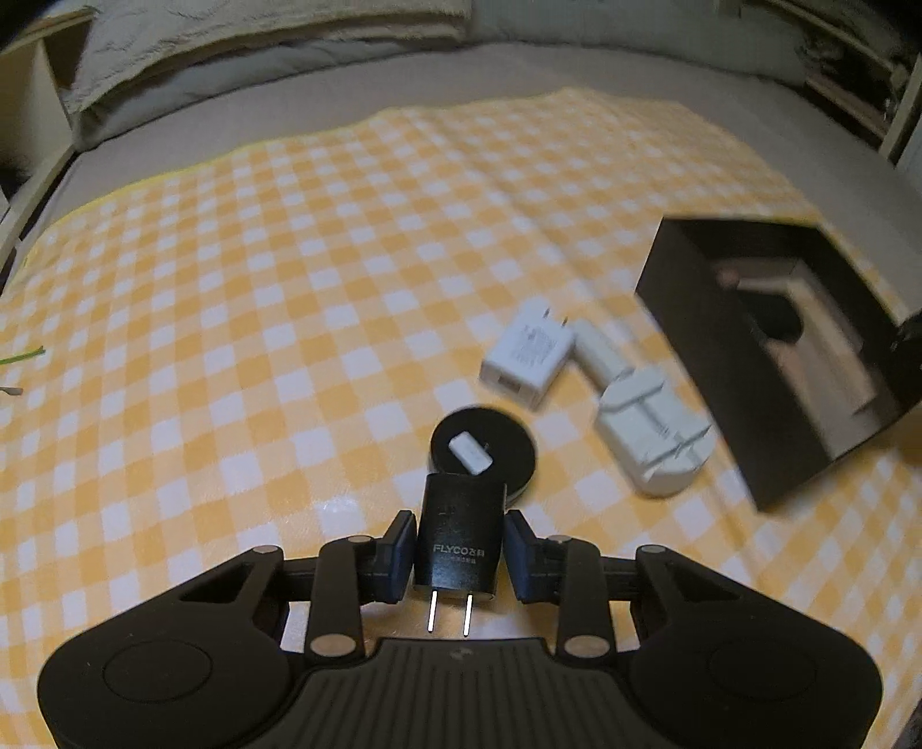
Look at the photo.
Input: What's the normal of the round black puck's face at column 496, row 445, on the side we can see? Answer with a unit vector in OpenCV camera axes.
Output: [0.11, -0.67, -0.74]
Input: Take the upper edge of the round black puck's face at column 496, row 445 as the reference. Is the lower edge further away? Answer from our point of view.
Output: no
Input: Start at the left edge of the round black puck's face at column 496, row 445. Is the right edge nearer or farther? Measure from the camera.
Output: farther
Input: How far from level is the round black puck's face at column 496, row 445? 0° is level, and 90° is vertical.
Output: 6 deg
